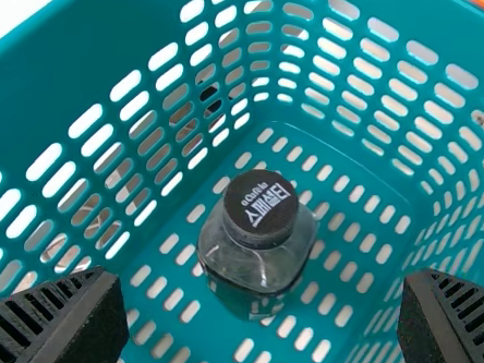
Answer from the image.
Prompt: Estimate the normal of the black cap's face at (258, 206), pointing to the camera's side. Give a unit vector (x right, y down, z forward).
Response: (0.01, -0.49, -0.87)

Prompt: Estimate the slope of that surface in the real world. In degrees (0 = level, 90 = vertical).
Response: 1 deg

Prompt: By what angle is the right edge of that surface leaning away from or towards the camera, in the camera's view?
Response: away by 3 deg

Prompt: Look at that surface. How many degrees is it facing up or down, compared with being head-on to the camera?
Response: up by 26 deg

